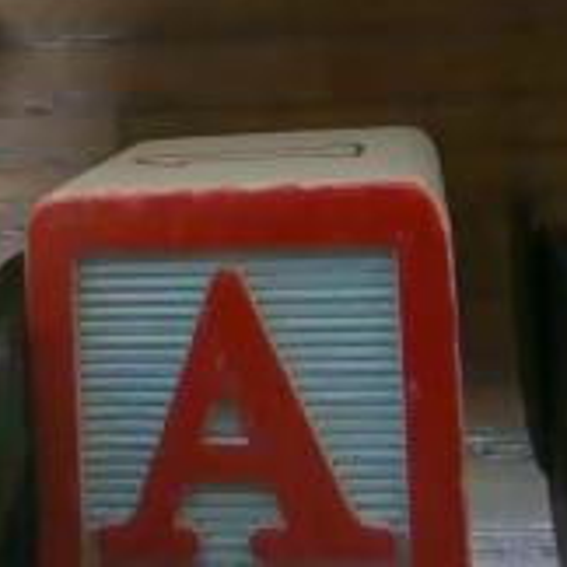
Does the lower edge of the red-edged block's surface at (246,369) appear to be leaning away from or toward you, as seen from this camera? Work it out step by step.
Normal (right, down, forward): x=-0.11, y=0.20, z=-0.97
Result: away from me
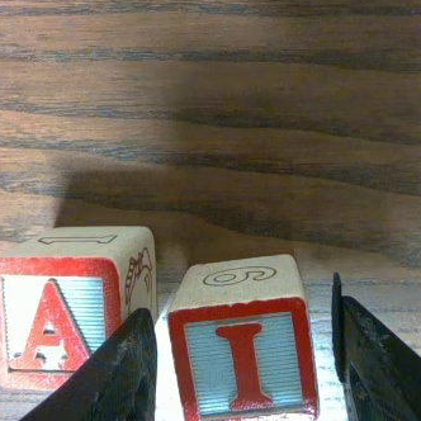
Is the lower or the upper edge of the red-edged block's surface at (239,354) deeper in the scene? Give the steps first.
Normal (right, down, forward): x=-0.10, y=0.13, z=-0.99
Result: the lower edge
